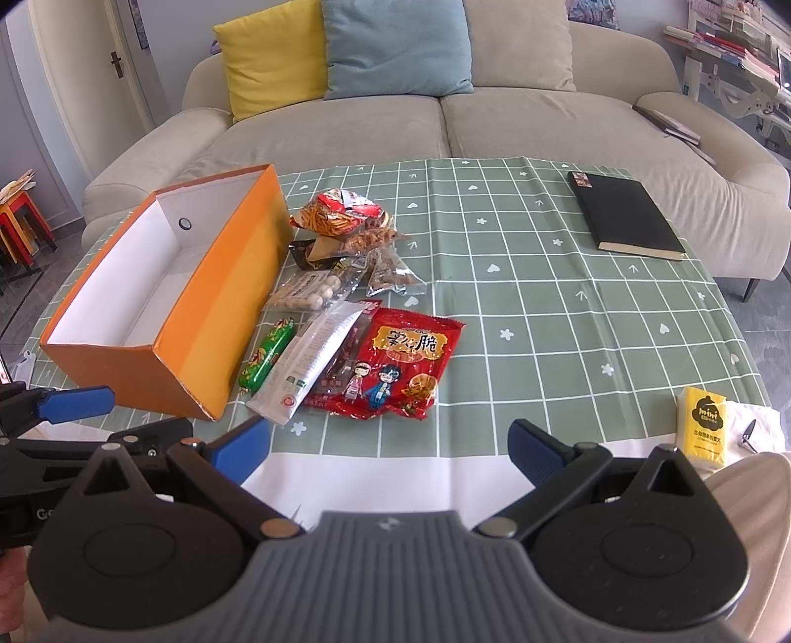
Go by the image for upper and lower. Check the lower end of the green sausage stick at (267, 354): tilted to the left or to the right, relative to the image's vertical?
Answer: left
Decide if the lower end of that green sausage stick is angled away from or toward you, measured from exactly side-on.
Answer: toward
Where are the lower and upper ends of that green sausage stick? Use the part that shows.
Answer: (243, 389) and (291, 318)
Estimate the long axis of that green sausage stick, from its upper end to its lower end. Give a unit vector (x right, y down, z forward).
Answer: x=-0.39, y=0.73, z=-0.56
